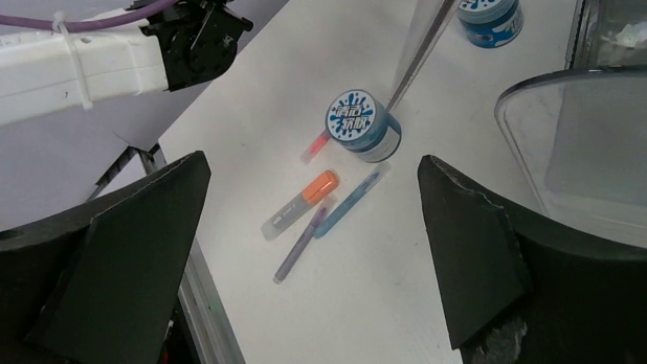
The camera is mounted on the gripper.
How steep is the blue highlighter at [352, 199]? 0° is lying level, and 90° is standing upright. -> 2 degrees
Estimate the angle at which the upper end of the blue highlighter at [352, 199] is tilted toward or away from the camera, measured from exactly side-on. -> 9 degrees toward the camera
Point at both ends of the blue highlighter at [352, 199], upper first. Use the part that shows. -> [388, 163] and [314, 237]
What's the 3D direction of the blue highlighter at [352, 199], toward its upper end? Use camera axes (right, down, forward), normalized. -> [0.69, -0.70, -0.17]
